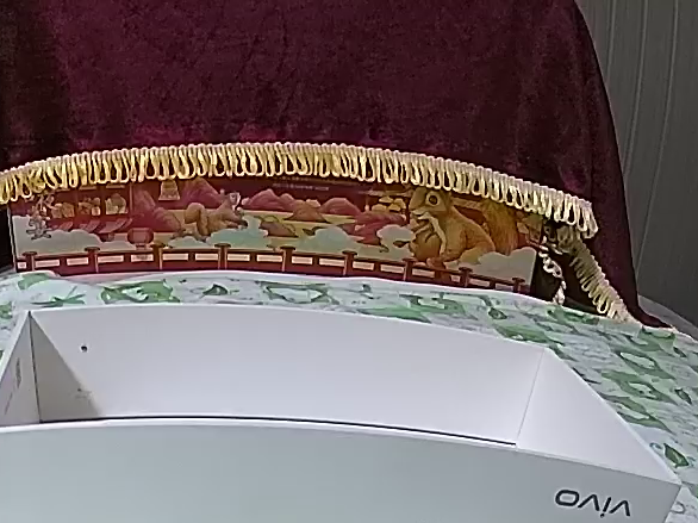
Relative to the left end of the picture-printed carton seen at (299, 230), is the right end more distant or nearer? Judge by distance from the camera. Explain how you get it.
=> Ends: right (583, 277); left (11, 240)
Axis, left to right (right, down, forward): x=0.97, y=0.06, z=0.23
Result: More distant.
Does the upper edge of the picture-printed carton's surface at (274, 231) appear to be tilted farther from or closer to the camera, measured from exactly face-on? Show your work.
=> Normal (right, down, forward): x=0.21, y=0.27, z=-0.94
Result: Closer.
